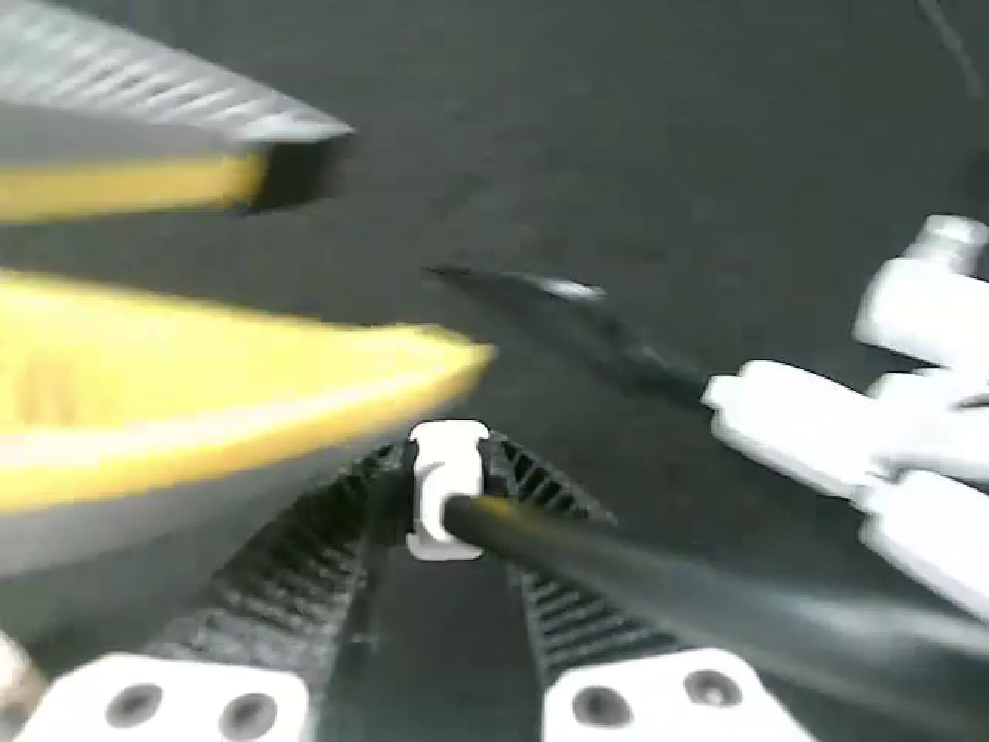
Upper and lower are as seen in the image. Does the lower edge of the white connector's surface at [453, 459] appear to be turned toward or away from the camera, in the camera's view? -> toward
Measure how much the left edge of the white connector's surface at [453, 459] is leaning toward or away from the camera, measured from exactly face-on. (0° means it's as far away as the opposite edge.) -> toward by 4 degrees
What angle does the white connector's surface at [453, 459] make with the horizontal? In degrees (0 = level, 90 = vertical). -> 22 degrees
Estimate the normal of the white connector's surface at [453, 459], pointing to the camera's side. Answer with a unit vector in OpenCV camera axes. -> x=0.09, y=-0.70, z=-0.70
